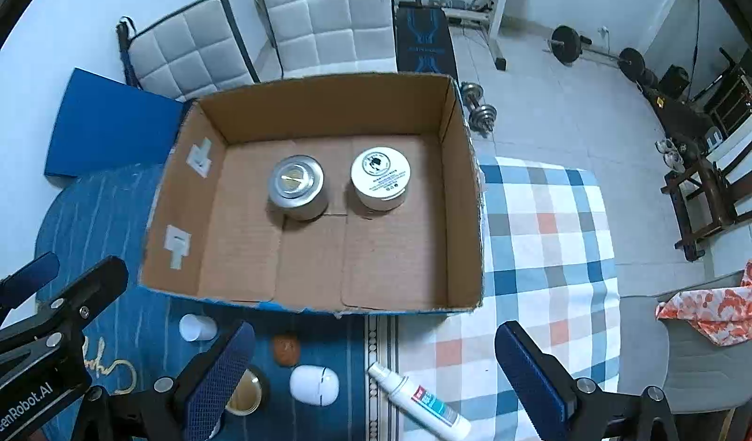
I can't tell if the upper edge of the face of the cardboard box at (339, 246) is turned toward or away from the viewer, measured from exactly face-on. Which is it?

away from the viewer

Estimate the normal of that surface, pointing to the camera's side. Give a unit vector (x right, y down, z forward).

(-0.05, -0.35, -0.94)

